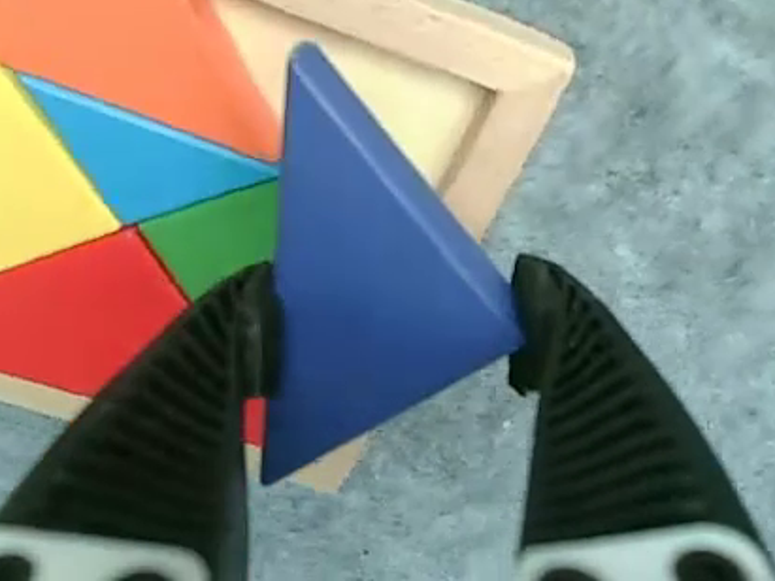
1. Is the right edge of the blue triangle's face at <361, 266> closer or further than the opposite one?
Closer.
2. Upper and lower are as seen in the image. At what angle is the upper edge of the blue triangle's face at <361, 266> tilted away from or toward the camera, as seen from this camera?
33 degrees toward.
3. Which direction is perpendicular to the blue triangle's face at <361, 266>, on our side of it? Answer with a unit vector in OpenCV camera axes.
(-0.25, 0.55, -0.79)
